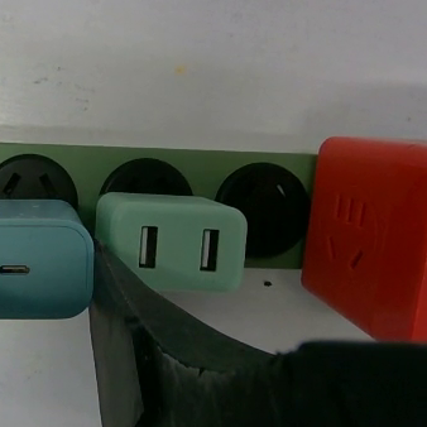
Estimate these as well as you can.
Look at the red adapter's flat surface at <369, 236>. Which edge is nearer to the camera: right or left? the right edge
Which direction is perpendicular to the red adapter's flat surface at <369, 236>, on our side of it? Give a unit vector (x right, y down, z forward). x=-0.93, y=-0.05, z=-0.35
